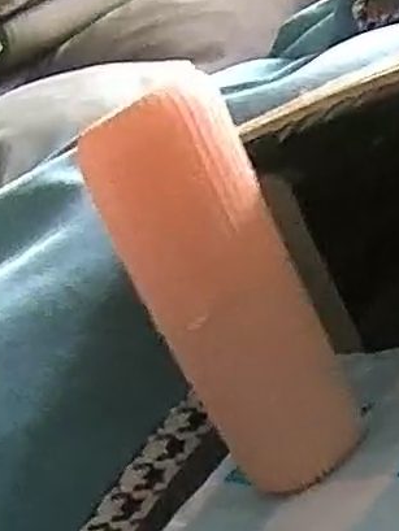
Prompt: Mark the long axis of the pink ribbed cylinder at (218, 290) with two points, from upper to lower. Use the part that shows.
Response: (125, 105) and (323, 476)

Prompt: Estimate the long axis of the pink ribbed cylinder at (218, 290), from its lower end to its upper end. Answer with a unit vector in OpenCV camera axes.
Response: [-0.50, -0.84, -0.20]

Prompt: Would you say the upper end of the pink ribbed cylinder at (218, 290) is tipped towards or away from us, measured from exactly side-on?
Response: Towards

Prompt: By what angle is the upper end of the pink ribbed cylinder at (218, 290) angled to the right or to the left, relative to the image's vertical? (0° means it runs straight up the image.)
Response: 28° left

